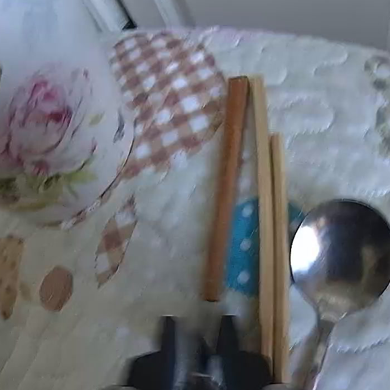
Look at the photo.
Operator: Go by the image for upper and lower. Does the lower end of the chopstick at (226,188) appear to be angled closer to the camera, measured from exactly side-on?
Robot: Yes
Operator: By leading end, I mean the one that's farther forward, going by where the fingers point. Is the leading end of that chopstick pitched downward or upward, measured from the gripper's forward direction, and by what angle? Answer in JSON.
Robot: {"direction": "up", "degrees": 58}
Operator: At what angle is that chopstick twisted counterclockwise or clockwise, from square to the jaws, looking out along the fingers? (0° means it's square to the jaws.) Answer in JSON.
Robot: {"direction": "CW", "degrees": 10}
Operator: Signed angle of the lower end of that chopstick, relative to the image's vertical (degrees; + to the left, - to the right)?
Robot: 7
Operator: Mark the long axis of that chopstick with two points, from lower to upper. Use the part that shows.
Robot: (210,301) and (239,75)
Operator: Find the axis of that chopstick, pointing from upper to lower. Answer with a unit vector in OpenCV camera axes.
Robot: (-0.15, 0.90, -0.41)
